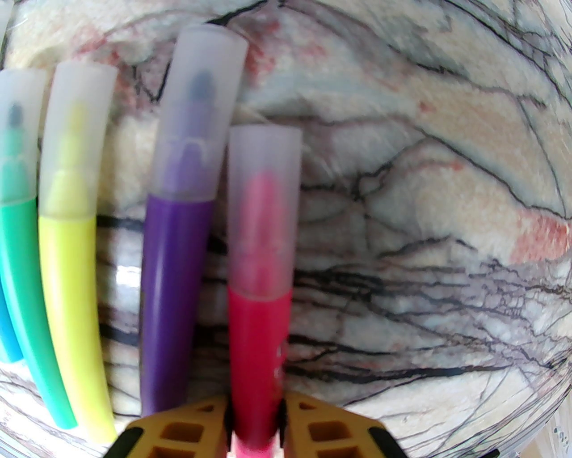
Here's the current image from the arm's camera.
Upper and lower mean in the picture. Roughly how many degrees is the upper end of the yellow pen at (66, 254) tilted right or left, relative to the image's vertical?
Left by 3 degrees.
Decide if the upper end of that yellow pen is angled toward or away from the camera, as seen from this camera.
Toward.
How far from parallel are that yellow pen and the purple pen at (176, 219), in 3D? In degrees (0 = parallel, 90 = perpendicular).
3 degrees.
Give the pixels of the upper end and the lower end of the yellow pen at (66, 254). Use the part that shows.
(85, 62) and (104, 442)
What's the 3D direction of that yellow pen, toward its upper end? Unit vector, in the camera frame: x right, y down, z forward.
[0.17, -0.96, -0.21]
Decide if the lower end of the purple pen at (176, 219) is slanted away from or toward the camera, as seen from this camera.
Away.
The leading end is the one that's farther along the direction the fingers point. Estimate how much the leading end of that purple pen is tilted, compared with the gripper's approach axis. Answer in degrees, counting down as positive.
-74
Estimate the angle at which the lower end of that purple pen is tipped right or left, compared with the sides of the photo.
Left by 8 degrees.
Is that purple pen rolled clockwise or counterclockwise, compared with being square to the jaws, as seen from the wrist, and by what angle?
Clockwise by 11 degrees.
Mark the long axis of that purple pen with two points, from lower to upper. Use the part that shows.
(164, 417) and (216, 25)
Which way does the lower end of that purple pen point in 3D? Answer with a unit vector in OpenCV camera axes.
[-0.20, 0.97, 0.16]
